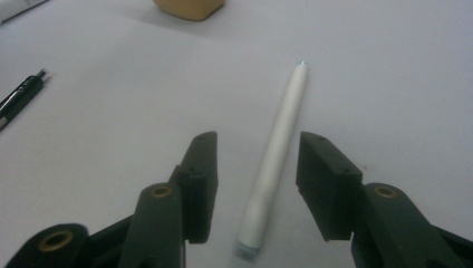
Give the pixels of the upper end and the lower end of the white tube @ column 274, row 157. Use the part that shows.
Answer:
column 303, row 61 and column 244, row 255
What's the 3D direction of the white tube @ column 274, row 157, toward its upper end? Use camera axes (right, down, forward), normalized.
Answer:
x=0.34, y=-0.79, z=0.52
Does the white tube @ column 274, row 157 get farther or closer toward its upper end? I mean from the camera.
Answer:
farther
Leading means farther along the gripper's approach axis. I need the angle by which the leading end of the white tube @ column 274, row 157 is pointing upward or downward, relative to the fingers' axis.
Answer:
39 degrees up
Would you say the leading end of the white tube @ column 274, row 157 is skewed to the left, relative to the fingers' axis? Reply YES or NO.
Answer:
NO
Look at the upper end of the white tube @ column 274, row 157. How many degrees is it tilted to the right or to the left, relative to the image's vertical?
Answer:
17 degrees right
